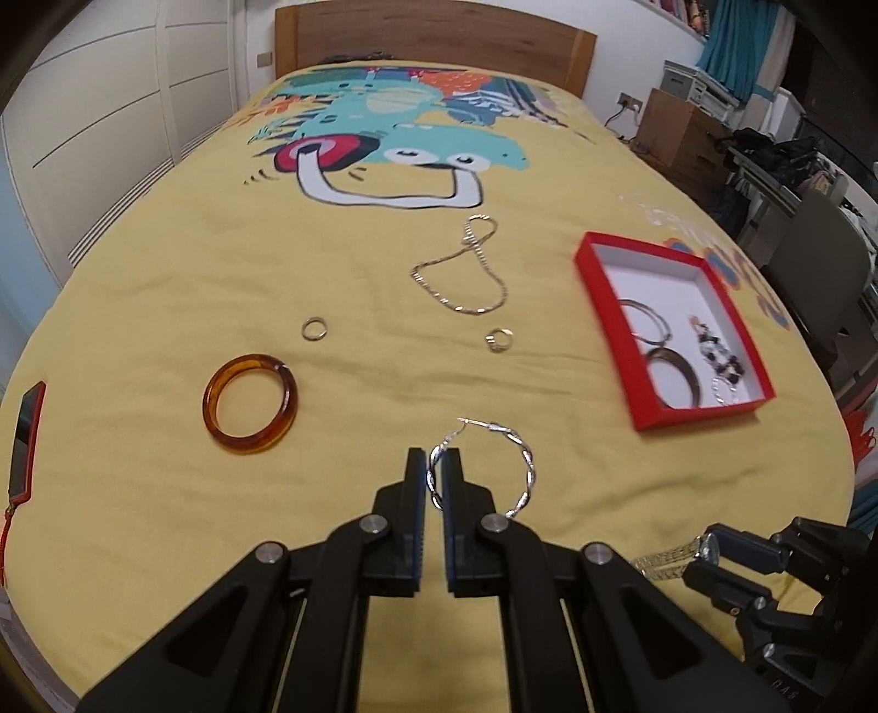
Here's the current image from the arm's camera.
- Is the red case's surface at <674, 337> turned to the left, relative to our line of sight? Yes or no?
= no
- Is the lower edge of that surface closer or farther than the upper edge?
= closer
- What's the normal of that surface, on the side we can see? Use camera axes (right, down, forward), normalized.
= x=0.08, y=-0.55, z=-0.83
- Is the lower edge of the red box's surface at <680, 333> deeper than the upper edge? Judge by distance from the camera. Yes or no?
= no
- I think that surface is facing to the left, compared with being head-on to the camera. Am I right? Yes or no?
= no
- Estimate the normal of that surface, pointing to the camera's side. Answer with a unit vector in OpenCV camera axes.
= x=0.08, y=-0.55, z=-0.83
